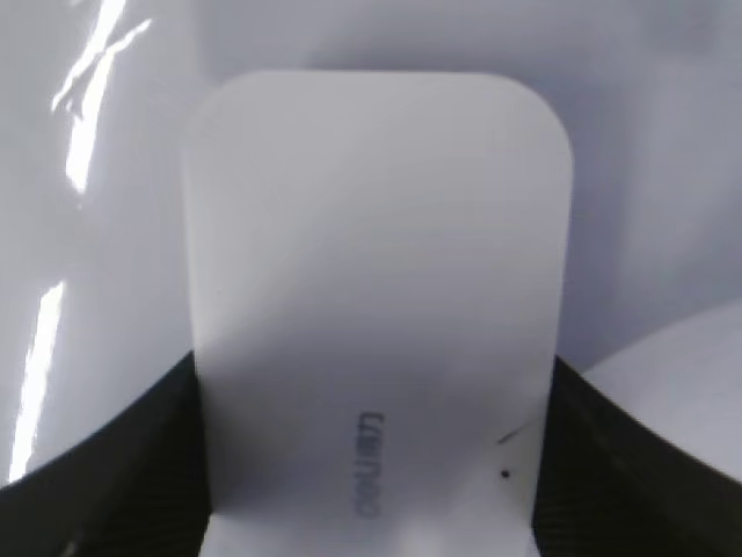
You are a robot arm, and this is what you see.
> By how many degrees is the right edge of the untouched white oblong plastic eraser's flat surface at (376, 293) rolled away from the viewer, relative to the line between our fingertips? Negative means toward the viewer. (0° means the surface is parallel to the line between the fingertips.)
-7
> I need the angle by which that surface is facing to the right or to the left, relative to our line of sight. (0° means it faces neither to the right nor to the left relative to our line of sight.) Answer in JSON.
{"direction": "left", "degrees": 6}
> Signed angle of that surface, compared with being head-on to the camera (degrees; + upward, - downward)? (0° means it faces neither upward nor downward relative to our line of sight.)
-22
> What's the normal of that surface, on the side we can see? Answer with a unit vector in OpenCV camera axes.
x=-0.10, y=0.35, z=-0.93
